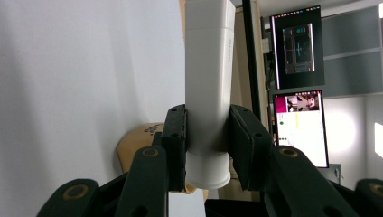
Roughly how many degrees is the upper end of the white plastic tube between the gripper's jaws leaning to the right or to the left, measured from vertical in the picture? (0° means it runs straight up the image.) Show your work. Ends: upper (207, 0); lower (207, 188)
Result: 0°
